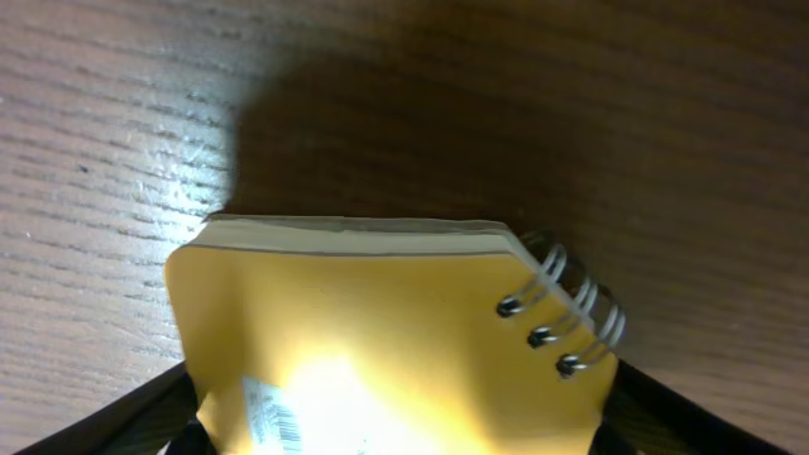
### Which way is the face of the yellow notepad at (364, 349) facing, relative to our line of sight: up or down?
Down

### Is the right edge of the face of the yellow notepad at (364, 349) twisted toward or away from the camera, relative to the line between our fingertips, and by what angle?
1 degree toward the camera

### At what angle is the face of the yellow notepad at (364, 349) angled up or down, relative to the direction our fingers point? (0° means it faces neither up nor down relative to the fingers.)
7 degrees up

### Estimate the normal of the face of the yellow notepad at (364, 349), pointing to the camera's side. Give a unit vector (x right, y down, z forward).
(-0.01, 0.30, -0.95)

